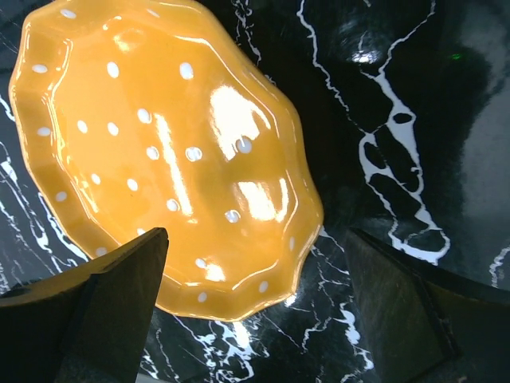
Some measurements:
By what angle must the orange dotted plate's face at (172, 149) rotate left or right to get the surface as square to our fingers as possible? Turn it right by 23°.
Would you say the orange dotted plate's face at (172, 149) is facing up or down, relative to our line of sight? Down.
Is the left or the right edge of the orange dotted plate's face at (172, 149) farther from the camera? Left.
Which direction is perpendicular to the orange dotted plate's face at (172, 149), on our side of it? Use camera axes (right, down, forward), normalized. [-0.38, 0.46, -0.80]
